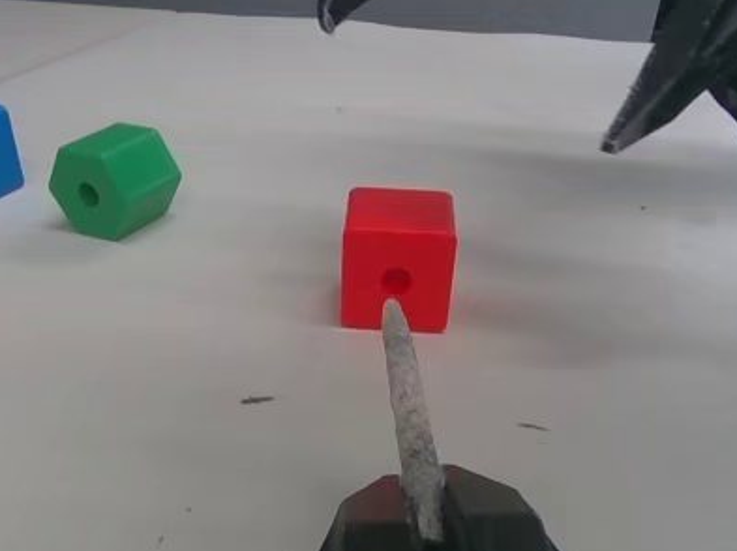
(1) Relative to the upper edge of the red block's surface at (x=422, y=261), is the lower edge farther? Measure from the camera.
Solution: Yep
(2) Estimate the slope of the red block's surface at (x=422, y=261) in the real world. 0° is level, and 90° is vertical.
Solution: 89 deg
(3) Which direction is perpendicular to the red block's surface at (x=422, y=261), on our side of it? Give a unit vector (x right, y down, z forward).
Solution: [-0.03, 0.41, -0.91]
